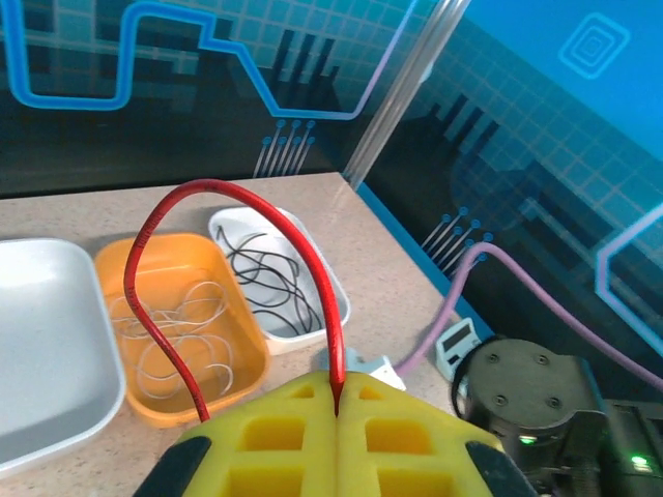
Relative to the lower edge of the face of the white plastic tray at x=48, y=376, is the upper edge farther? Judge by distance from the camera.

yep

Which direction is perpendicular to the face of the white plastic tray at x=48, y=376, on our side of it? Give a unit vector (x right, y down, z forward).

(0.38, -0.65, -0.66)

